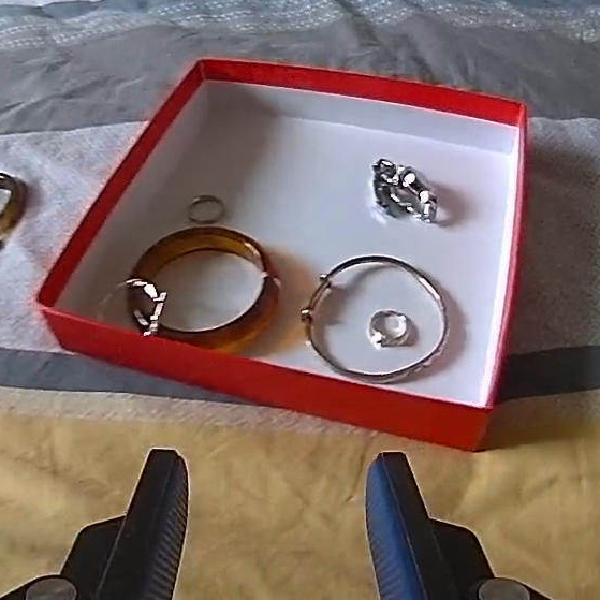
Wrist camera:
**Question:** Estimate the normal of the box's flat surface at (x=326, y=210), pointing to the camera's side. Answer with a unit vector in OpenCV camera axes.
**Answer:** (-0.04, -0.61, -0.79)

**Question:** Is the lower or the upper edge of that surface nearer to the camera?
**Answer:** The lower edge

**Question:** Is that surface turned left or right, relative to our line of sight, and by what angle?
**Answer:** Left by 1°

